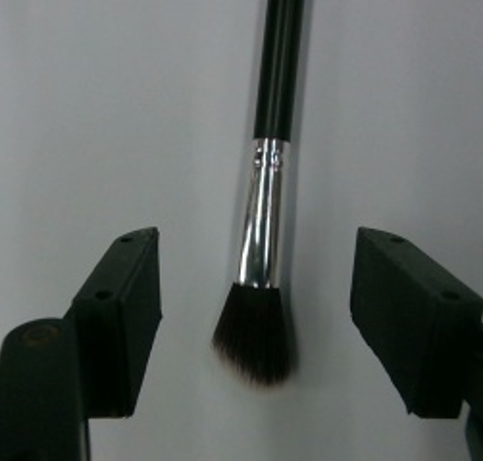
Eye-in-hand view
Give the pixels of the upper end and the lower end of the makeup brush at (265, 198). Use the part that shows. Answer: (285, 0) and (246, 383)
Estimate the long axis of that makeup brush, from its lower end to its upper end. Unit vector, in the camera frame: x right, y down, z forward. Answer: [0.10, -0.99, -0.02]
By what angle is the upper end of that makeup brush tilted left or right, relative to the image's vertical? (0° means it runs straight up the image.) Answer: 6° right
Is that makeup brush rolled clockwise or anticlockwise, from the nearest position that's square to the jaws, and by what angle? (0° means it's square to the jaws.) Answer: 6° clockwise
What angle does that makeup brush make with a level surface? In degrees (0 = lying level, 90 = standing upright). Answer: 1°
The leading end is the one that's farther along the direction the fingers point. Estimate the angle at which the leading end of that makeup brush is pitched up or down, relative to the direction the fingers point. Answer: 74° up
